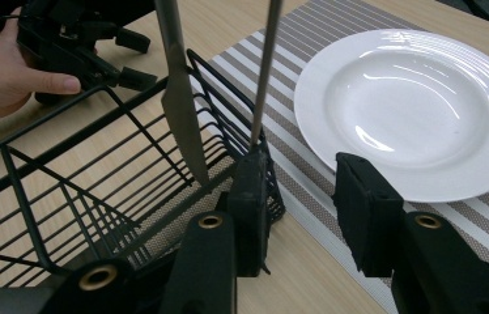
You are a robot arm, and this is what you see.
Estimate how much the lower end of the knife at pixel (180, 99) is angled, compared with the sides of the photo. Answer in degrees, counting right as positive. 10
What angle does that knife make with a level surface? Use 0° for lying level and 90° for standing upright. 70 degrees
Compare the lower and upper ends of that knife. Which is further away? the lower end
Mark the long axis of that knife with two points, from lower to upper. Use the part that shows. (196, 185) and (163, 0)
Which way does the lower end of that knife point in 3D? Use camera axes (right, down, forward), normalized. (0.02, 0.77, 0.63)
